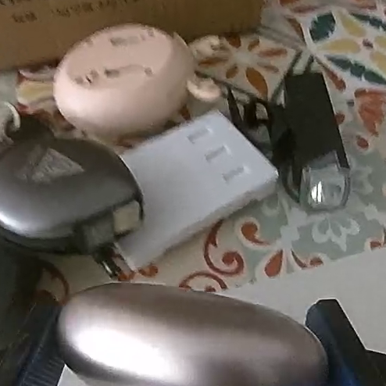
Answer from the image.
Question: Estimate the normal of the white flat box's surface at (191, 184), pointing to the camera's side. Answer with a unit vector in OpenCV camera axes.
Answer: (0.01, -0.58, -0.82)

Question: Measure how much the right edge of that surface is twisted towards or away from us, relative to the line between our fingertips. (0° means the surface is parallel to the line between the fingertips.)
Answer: 1 degree towards us

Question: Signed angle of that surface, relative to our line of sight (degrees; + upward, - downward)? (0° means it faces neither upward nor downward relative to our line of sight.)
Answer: 36

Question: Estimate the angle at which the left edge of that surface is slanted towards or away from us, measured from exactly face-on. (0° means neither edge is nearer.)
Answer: 0 degrees

